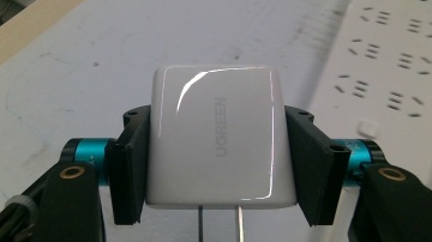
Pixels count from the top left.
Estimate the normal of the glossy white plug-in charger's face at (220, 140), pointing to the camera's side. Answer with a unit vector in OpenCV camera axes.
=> x=0.04, y=-0.30, z=-0.95
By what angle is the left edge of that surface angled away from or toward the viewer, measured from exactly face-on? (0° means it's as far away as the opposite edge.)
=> 3° toward the viewer
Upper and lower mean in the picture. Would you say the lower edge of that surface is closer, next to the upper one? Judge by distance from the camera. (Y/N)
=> Y
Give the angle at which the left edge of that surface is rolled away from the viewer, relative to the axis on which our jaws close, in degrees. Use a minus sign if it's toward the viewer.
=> 3
